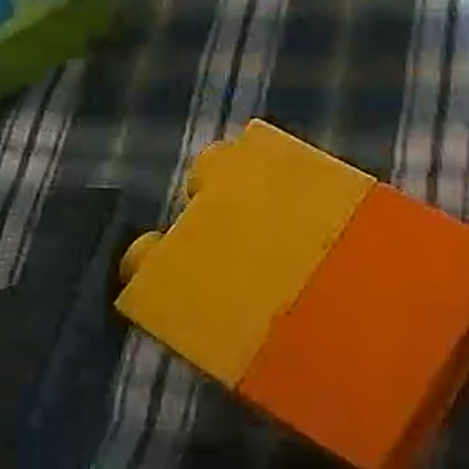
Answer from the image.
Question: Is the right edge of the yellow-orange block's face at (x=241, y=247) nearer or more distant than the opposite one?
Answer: Nearer.

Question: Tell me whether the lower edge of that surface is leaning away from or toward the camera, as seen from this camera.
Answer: Toward.

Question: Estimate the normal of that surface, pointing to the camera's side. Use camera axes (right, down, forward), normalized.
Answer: x=-0.26, y=-0.35, z=-0.90

